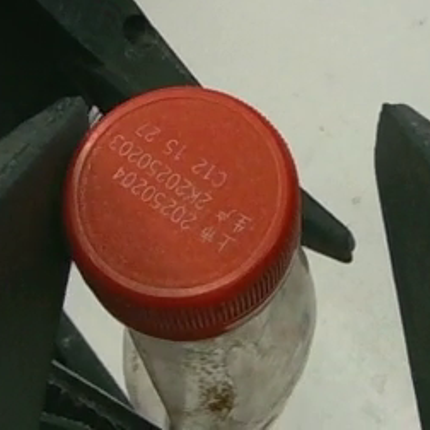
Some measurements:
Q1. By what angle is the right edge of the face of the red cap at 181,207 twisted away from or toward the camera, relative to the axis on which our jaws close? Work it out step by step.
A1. Normal (right, down, forward): [-0.07, -0.36, -0.93]
Line between the fingertips: [1.00, 0.01, -0.03]
Result: Toward the camera by 2°.

